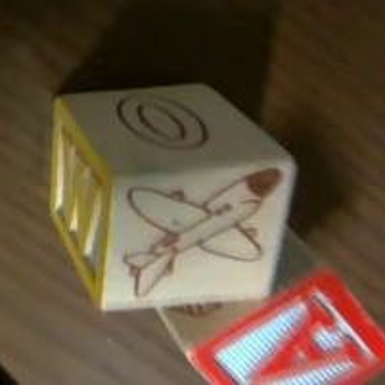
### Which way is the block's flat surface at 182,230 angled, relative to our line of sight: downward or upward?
Down.

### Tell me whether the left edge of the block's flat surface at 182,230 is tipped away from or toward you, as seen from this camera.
Toward.

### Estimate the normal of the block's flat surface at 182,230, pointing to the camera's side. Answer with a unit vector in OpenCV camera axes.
(0.46, 0.51, -0.72)

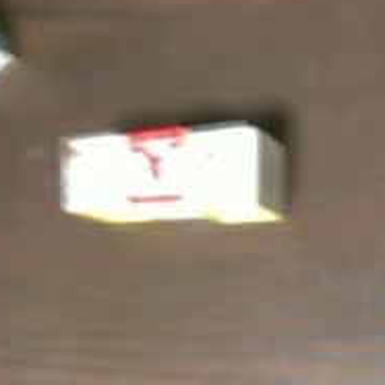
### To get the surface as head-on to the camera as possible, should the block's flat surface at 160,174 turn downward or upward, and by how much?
Turn it down by 17 degrees.

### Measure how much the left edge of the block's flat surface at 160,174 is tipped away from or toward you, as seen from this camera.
Away by 34 degrees.

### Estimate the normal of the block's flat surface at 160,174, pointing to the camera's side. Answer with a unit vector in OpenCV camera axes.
(-0.50, -0.23, -0.83)

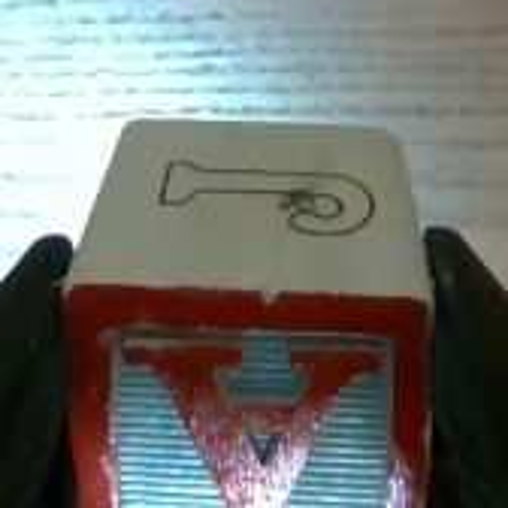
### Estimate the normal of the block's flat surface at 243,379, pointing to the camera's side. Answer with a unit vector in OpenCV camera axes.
(-0.02, 0.45, -0.90)

